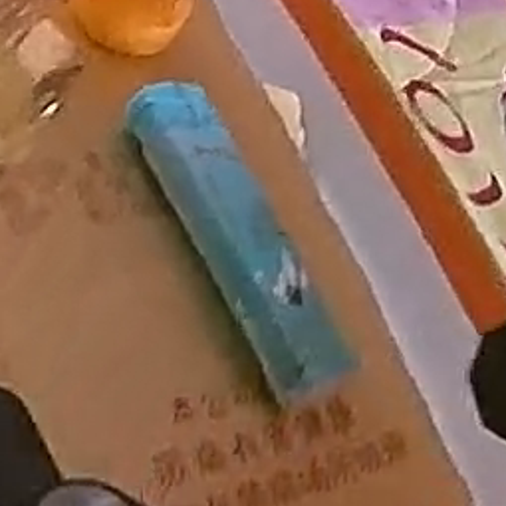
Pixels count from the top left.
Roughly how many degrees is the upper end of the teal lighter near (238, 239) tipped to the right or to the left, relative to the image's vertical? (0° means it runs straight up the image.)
29 deg left.
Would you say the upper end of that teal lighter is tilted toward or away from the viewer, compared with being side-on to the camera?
Away.
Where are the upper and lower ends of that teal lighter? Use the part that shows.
(149, 83) and (320, 397)
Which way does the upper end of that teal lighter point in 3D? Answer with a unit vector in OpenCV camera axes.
(-0.49, -0.83, 0.27)
